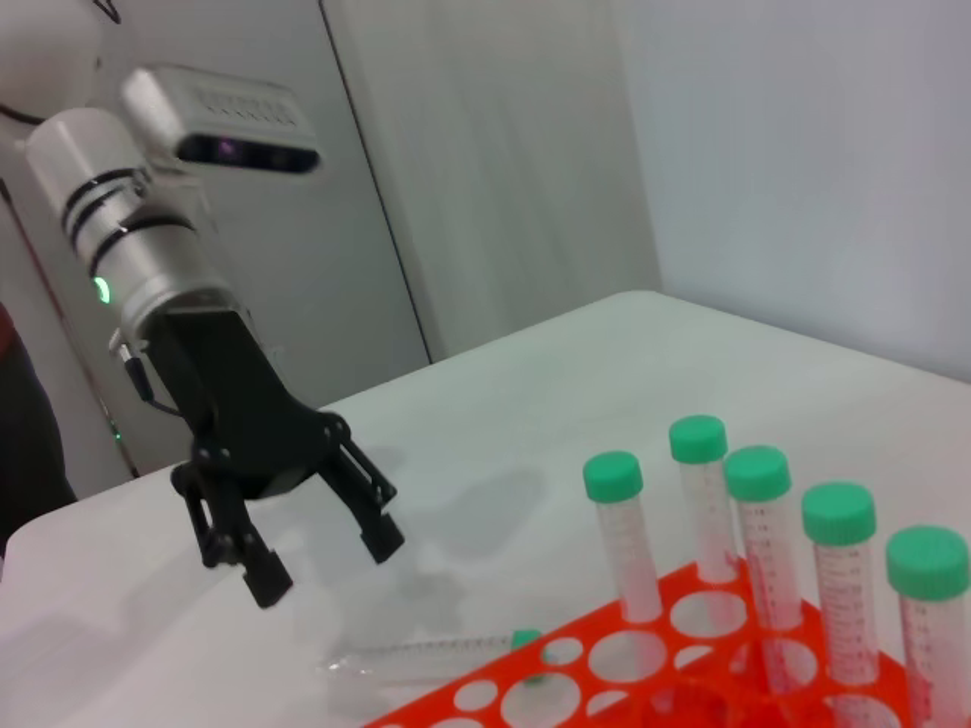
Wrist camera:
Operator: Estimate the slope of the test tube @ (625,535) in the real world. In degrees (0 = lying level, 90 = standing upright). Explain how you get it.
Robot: Ends: upper (606,452); lower (645,622)
Axis, lower to upper (right, down, forward): [-0.24, -0.89, -0.40]
Up: [-0.23, -0.91, -0.34]
Result: 86 degrees
